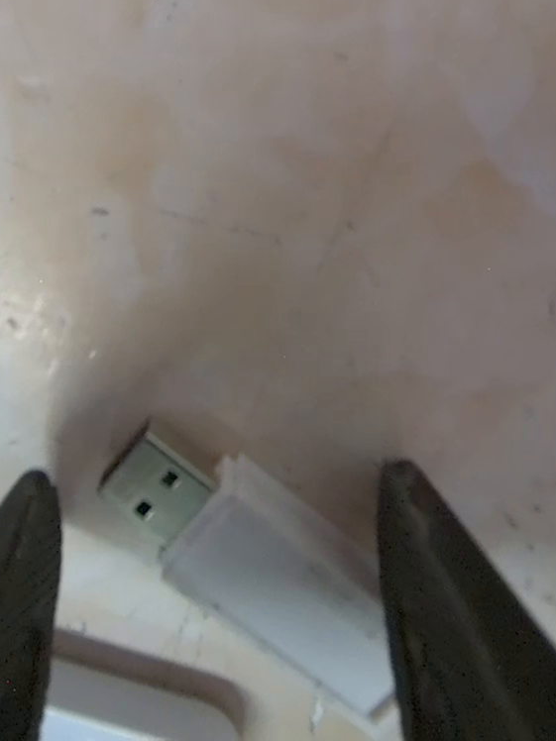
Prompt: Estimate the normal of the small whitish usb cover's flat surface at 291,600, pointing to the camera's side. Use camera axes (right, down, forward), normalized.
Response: x=0.03, y=0.60, z=-0.80

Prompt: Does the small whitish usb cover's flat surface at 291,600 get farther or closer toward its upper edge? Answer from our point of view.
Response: Closer

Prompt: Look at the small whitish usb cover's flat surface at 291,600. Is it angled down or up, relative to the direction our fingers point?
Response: Up

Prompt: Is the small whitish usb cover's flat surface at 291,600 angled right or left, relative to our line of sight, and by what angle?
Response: 3 degrees right

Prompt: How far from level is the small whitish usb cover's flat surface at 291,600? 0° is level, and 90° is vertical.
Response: 4 degrees

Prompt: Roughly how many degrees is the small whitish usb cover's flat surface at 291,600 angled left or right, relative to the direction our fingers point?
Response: 2 degrees left

